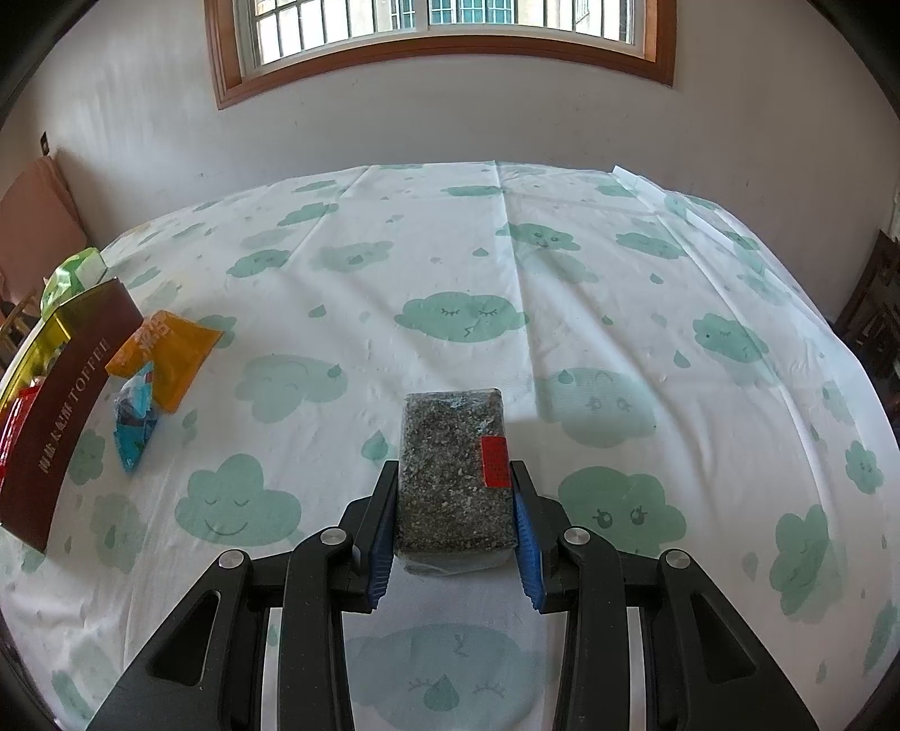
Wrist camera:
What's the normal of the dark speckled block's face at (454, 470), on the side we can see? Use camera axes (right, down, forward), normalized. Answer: x=-0.03, y=-0.66, z=-0.75
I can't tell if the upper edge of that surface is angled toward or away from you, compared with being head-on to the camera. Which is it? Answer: Away.
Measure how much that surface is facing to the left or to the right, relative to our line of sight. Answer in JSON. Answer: {"direction": "left", "degrees": 1}
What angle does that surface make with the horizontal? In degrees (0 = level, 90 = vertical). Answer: 1 degree.
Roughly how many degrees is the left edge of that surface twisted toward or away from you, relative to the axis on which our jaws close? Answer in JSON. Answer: {"direction": "away", "degrees": 2}
